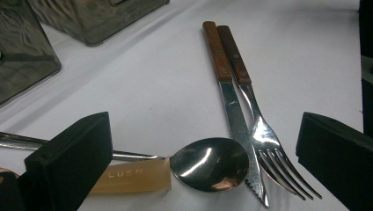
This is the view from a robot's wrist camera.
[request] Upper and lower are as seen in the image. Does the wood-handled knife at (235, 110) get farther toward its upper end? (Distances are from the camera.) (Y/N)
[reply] Y
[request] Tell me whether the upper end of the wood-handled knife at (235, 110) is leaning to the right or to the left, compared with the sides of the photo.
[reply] left
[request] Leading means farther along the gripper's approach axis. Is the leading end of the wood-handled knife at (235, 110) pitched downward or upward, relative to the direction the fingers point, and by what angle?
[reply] up by 38 degrees
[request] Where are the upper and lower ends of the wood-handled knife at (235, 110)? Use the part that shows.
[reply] (207, 21) and (265, 207)
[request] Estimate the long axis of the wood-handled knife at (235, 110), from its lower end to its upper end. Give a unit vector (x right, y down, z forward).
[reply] (-0.11, -0.82, 0.56)
